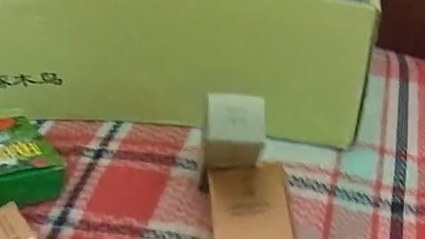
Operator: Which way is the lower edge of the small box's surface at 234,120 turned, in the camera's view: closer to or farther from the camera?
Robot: Closer to the camera.
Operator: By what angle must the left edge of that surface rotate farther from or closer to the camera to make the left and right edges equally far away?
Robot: Turn it farther from the camera by 8°.
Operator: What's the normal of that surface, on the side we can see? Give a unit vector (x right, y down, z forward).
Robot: x=0.08, y=-0.41, z=-0.91
